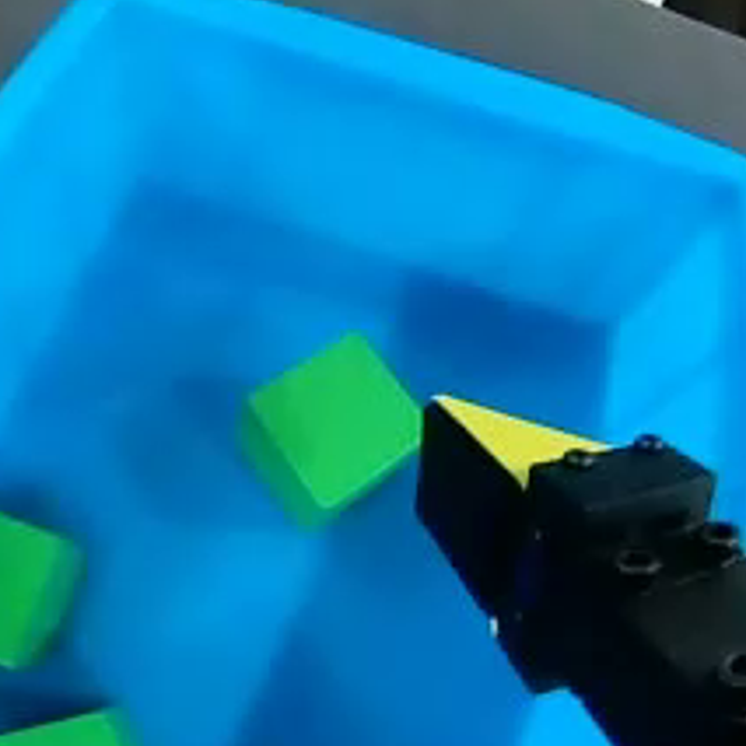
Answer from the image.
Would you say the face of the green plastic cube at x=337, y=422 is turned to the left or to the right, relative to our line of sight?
right
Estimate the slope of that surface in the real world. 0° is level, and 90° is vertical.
9°
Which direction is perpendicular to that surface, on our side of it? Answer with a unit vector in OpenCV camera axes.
x=0.28, y=-0.24, z=-0.93
